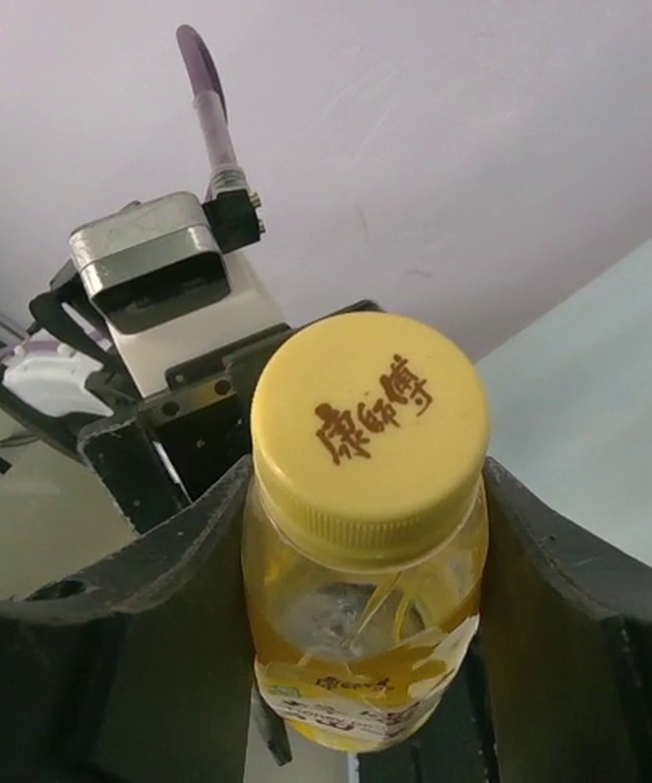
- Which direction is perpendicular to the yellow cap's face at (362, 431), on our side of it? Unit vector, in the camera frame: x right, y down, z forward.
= [-0.02, -0.53, -0.84]
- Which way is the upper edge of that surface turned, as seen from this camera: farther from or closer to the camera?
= farther
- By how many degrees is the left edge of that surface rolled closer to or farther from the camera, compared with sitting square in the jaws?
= 3° closer
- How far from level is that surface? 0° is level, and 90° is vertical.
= 46°
